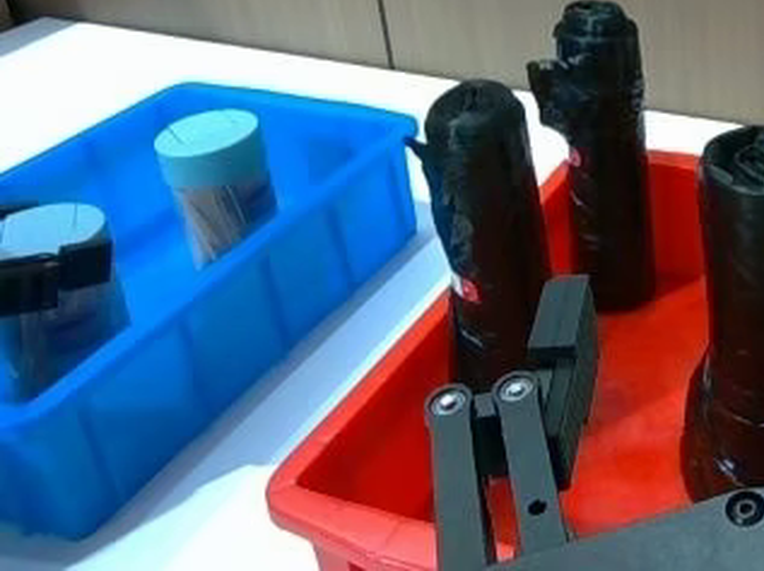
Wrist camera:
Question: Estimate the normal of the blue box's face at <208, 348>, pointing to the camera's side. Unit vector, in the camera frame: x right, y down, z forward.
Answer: [0.82, 0.29, -0.50]

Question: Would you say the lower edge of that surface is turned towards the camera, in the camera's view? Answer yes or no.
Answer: No.

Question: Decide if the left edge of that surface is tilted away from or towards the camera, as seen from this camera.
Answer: Towards.

